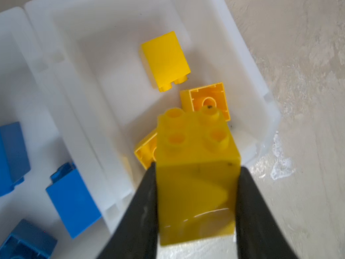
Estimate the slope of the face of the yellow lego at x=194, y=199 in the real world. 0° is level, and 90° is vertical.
23 degrees
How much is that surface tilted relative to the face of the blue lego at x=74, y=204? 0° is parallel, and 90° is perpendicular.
22 degrees
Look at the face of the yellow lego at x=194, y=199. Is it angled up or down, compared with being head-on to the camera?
Down
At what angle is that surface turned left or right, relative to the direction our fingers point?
Right by 6 degrees
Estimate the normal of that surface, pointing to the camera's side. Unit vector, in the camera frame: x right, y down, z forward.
x=0.00, y=0.48, z=-0.88
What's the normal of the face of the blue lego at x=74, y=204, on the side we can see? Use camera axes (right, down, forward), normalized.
x=0.15, y=0.14, z=-0.98
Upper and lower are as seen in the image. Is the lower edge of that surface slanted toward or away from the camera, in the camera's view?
Away from the camera
